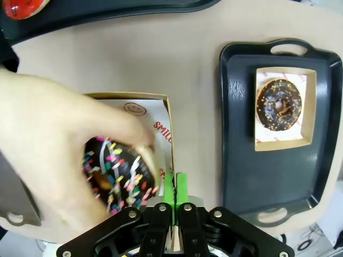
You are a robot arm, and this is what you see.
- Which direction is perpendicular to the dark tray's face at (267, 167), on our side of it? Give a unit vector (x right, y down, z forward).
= (-0.01, 0.30, -0.95)
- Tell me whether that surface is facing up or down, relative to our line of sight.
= down
